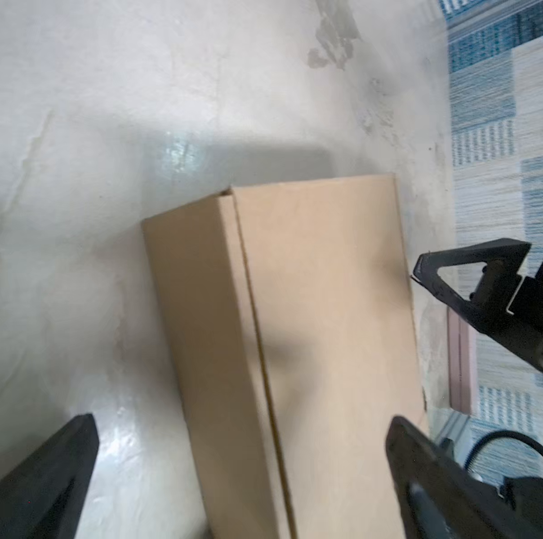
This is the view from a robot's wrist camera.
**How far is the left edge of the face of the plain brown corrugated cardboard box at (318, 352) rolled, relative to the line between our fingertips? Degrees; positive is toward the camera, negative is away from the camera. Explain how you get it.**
Normal (right, down, forward): [0.76, -0.02, -0.65]
Line between the fingertips: [1.00, -0.01, 0.09]
Result: 44

